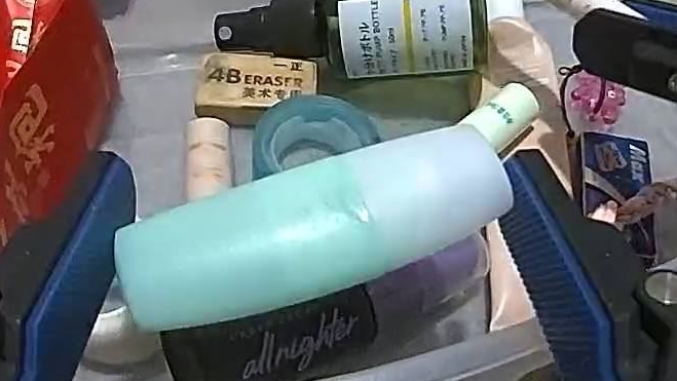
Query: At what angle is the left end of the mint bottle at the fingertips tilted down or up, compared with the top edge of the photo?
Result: 19° down
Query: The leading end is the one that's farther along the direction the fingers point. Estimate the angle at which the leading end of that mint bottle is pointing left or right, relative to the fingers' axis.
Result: 70° right
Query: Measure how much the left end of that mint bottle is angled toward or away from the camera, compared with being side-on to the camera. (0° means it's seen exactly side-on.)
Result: 15° toward
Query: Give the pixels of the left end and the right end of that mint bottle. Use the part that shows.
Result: (120, 290) and (553, 137)
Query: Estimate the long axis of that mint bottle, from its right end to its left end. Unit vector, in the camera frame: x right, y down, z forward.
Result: [-0.92, 0.32, -0.24]
